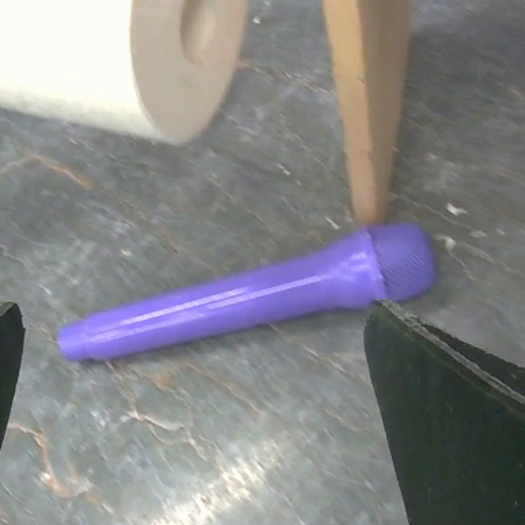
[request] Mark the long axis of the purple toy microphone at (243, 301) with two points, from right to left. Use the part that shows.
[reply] (433, 252) and (60, 348)
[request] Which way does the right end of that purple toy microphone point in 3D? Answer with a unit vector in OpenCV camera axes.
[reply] (0.95, -0.26, -0.19)
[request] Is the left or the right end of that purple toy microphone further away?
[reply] the left end
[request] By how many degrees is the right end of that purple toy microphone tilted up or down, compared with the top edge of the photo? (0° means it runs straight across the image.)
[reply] 14 degrees up
